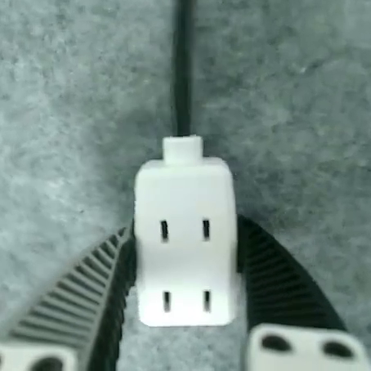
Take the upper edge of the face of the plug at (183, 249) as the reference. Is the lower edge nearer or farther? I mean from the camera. farther
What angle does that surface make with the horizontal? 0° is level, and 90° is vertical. 6 degrees
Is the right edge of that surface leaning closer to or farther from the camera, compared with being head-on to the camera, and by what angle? 2 degrees closer
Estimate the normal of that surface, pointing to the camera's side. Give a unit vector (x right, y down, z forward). x=-0.03, y=0.14, z=-0.99
